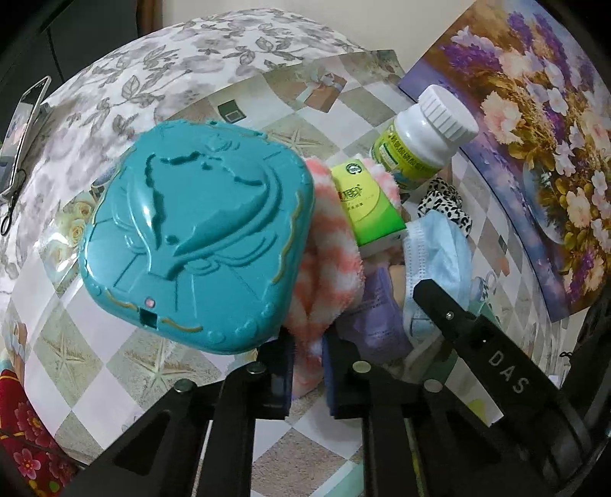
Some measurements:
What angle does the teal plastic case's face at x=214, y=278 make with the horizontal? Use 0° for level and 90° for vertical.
3 deg
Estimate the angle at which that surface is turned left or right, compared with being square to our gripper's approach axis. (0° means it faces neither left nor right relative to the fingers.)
Right by 18 deg
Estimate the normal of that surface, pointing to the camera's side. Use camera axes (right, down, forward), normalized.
[0.29, -0.25, -0.92]
